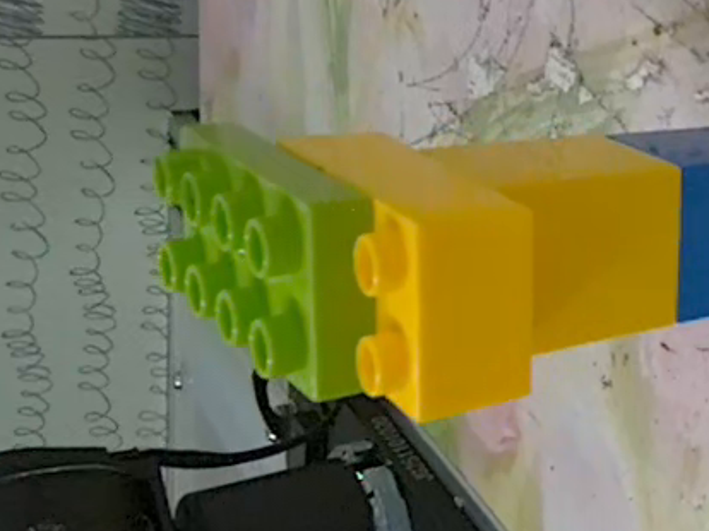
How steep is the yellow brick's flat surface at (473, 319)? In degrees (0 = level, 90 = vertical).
88°
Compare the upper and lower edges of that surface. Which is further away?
lower
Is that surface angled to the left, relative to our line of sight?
no
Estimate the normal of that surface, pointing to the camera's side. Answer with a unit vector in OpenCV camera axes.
(0.38, 0.23, -0.90)
